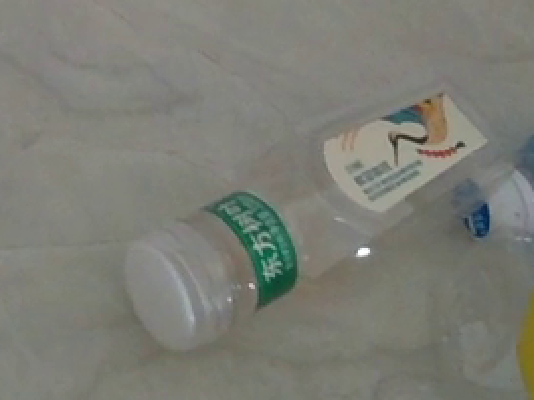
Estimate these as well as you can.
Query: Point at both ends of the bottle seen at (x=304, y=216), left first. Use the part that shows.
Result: (x=139, y=316) and (x=473, y=112)
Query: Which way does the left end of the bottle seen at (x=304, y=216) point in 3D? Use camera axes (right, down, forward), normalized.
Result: (-0.76, 0.45, -0.47)
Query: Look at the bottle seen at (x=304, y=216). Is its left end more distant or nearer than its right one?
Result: Nearer
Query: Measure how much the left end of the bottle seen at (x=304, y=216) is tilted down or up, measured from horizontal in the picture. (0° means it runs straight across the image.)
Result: Down by 31 deg
